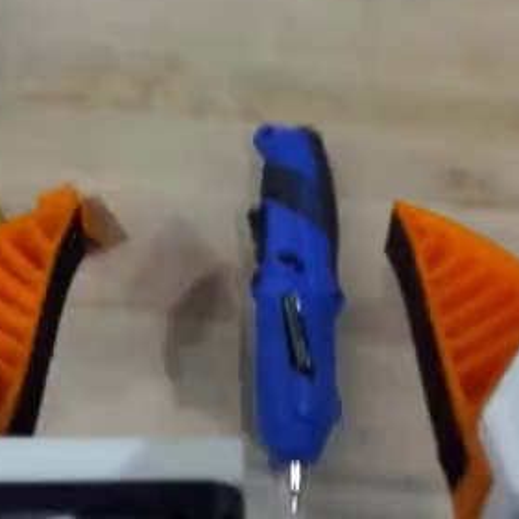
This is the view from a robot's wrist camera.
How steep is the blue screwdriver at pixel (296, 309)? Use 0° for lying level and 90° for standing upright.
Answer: 1 degree
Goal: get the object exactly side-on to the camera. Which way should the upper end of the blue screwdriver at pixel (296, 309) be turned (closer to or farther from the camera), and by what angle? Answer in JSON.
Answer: {"turn": "closer", "degrees": 6}
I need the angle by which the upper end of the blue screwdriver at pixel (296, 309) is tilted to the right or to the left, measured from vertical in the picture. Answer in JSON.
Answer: {"direction": "right", "degrees": 2}
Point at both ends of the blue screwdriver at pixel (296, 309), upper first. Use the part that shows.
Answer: (302, 126) and (290, 512)
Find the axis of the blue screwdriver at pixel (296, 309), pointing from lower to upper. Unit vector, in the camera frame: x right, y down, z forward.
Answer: (0.05, -0.99, 0.16)
